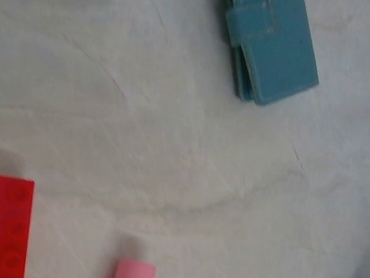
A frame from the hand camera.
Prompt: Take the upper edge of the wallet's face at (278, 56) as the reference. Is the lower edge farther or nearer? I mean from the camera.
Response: nearer

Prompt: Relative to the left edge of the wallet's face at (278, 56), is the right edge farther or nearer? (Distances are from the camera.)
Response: farther

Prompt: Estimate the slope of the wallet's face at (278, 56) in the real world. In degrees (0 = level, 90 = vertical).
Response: 1°

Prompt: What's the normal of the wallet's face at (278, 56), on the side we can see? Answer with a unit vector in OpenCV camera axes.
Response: [0.66, -0.13, -0.74]

